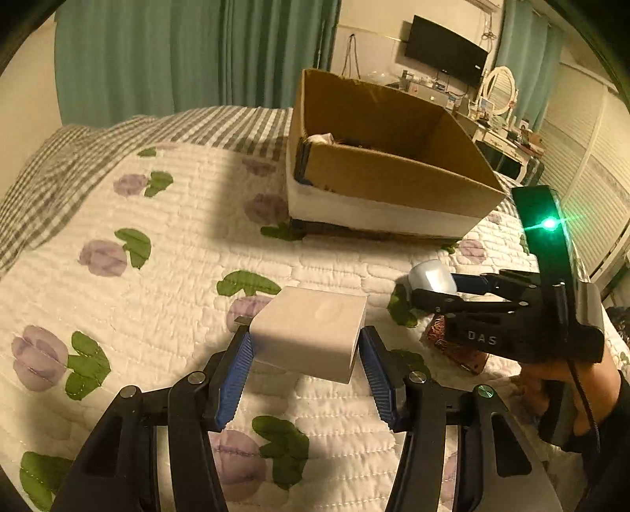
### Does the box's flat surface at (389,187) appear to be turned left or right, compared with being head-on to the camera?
right

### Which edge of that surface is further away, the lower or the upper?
the lower edge

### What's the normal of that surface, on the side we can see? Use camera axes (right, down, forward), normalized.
(0.07, 0.81, -0.58)

